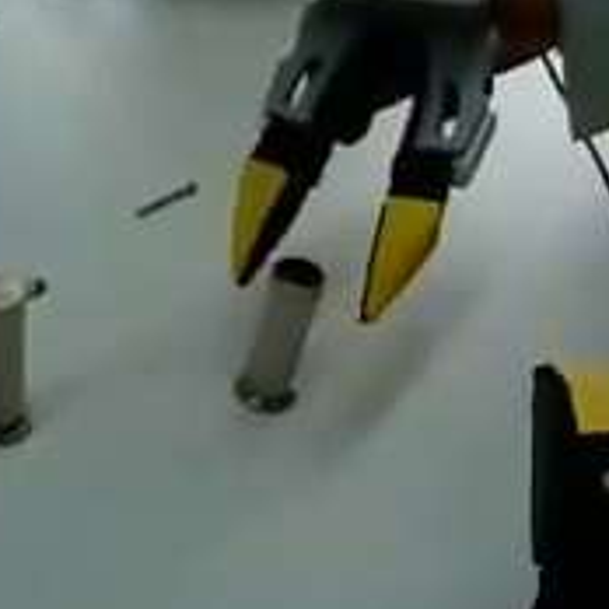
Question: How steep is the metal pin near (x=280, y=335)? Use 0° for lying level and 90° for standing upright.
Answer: 84 deg

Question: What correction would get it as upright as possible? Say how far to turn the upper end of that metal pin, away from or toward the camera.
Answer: Turn it 6 deg toward the camera

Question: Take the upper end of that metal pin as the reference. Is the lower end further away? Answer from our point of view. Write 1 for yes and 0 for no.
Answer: 1

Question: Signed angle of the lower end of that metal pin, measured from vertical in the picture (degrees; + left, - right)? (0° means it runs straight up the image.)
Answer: 17

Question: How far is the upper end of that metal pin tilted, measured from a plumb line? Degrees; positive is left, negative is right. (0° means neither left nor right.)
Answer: 0

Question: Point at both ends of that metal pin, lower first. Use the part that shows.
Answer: (x=257, y=411) and (x=303, y=259)

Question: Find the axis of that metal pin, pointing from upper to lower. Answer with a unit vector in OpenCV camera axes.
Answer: x=-0.24, y=0.83, z=0.50

